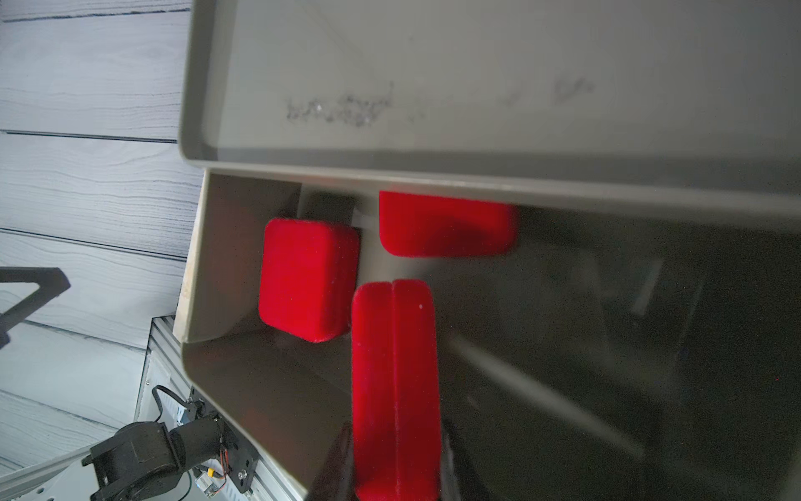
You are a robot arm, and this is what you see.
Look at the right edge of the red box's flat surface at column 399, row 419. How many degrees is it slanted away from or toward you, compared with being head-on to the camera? away by 1 deg
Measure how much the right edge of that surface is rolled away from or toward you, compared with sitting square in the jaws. away by 1 deg
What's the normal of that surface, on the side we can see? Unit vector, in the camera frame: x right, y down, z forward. [0.02, -0.20, -0.98]
